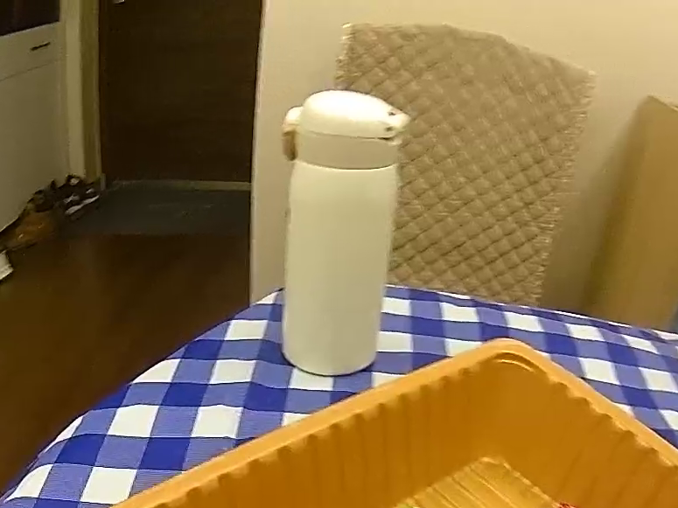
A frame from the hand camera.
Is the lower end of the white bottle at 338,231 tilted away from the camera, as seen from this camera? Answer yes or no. yes
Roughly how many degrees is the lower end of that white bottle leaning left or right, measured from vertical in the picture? left by 5 degrees
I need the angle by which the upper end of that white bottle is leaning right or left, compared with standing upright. left by 1 degree
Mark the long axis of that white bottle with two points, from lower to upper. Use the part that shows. 328,374 and 352,91
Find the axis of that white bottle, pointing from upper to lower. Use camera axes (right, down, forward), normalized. [-0.06, 0.91, 0.40]
